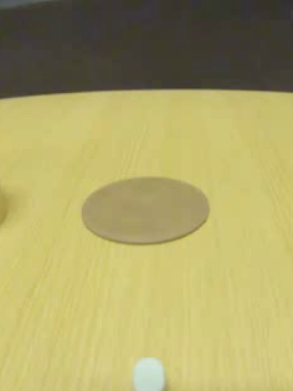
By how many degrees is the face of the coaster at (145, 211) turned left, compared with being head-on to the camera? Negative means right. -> 5
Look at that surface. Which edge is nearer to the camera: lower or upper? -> The lower edge.
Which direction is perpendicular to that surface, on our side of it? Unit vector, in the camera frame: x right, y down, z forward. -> [-0.04, -0.86, -0.51]
